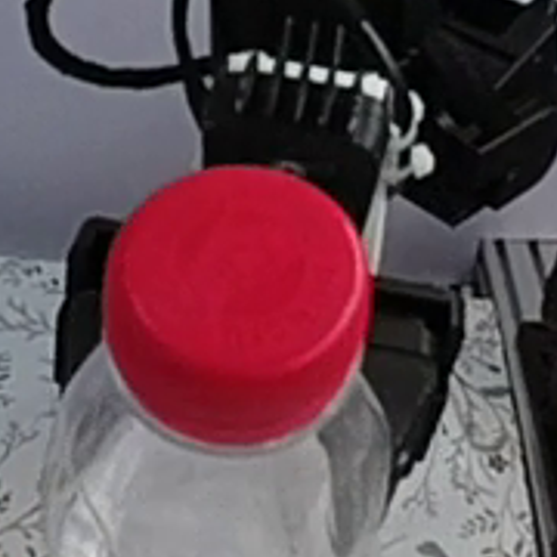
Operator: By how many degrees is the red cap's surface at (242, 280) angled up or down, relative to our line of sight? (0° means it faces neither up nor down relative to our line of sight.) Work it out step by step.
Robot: Normal (right, down, forward): x=-0.03, y=-0.42, z=-0.91
Result: 25 deg up.
